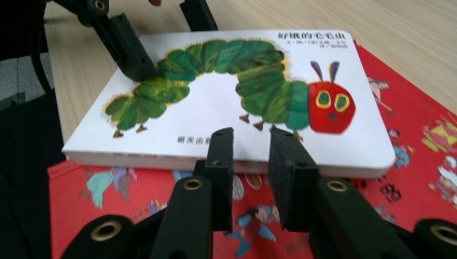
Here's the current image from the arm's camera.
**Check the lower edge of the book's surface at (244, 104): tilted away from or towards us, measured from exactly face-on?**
Towards

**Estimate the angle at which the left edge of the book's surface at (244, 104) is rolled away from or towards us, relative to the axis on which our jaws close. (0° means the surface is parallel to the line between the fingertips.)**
Away by 6°

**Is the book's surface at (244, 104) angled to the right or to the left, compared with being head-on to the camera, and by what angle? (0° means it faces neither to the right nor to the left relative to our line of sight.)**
Left by 3°

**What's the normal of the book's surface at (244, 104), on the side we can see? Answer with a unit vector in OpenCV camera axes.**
[-0.09, -0.59, -0.81]

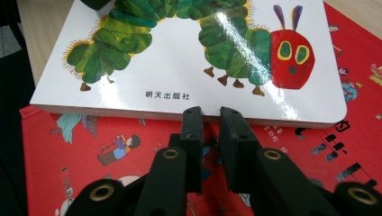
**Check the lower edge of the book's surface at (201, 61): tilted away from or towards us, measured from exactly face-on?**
Towards

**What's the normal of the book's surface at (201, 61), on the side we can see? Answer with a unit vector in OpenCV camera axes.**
[-0.05, -0.39, -0.92]

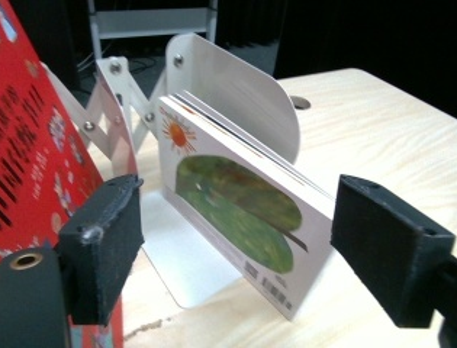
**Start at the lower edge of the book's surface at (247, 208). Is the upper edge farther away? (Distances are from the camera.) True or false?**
False

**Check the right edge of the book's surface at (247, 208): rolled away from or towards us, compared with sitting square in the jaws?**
Towards

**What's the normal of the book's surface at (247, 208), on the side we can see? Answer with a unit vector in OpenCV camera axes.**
[-0.69, 0.44, -0.57]

